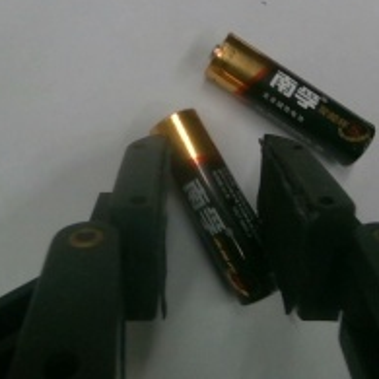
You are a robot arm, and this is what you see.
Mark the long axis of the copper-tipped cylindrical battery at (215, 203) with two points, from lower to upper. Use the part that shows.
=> (258, 299) and (174, 113)
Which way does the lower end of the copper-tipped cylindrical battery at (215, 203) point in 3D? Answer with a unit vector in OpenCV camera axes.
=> (0.40, 0.91, -0.14)
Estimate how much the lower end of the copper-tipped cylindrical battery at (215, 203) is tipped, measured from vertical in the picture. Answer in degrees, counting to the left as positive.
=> -24
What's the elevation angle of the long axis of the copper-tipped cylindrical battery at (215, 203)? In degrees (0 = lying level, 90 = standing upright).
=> 2 deg
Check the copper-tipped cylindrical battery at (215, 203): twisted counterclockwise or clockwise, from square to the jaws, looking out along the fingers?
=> counterclockwise
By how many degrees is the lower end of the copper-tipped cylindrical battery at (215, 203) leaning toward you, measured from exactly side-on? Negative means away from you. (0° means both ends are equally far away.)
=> 5
